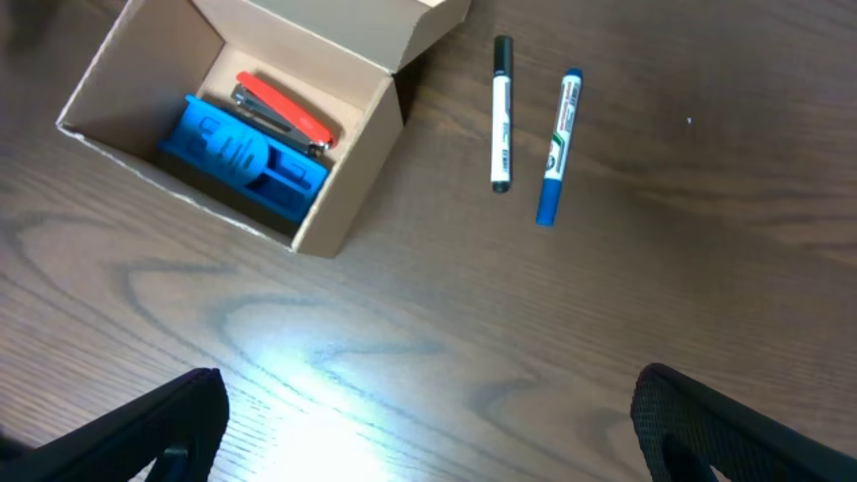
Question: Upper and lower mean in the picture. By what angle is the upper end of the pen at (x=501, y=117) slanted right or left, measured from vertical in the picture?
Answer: 1° right

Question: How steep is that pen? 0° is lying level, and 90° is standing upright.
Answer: 2°

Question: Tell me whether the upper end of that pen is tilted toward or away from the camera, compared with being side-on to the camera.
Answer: away from the camera

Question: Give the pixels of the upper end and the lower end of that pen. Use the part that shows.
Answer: (x=502, y=36) and (x=500, y=192)

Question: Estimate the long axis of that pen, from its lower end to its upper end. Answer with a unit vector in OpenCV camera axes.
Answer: (0.04, -0.99, 0.13)

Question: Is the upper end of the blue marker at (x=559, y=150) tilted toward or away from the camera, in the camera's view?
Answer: away from the camera

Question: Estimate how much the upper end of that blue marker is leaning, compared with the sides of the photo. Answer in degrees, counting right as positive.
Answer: 11

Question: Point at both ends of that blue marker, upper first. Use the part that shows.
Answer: (x=575, y=68) and (x=544, y=225)

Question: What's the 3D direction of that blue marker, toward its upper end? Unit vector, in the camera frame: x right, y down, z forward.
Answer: (0.22, -0.97, 0.08)

